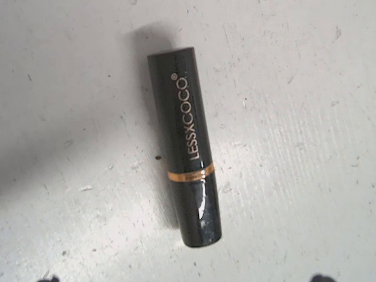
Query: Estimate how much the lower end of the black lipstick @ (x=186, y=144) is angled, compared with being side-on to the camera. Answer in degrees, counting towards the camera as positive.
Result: -17
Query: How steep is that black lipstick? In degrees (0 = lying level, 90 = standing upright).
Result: 1 degree.
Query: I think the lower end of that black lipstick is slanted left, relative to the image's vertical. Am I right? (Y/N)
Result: N
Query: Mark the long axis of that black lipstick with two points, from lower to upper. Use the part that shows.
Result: (x=202, y=247) and (x=171, y=50)
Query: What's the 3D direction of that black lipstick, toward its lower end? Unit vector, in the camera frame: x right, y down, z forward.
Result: [0.15, 0.95, 0.27]
